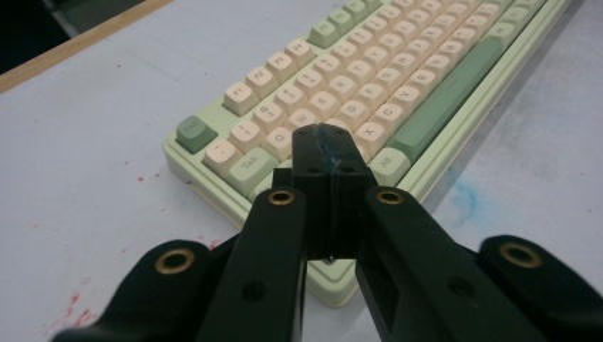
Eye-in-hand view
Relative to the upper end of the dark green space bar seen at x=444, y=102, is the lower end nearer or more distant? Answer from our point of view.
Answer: Nearer.
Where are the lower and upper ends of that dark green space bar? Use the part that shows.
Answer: x=399, y=153 and x=497, y=40
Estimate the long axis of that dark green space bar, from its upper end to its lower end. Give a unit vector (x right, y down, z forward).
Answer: x=-0.67, y=0.65, z=-0.35
